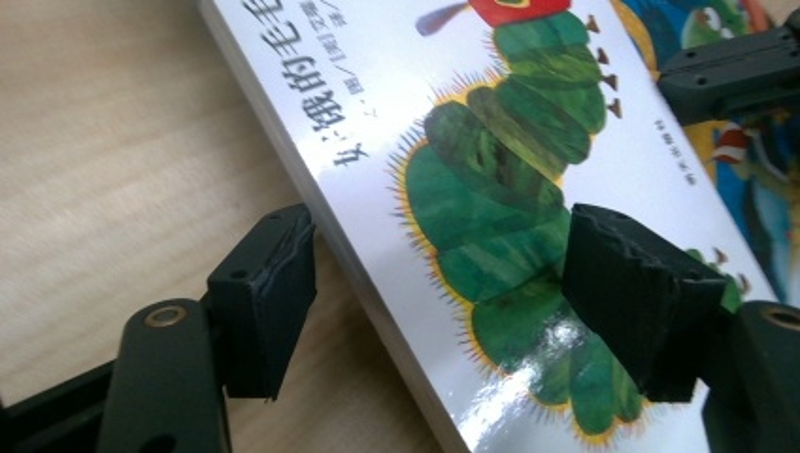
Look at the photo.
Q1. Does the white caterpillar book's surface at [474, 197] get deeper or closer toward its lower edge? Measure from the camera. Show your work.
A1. Normal (right, down, forward): [0.36, -0.20, -0.91]
Result: closer

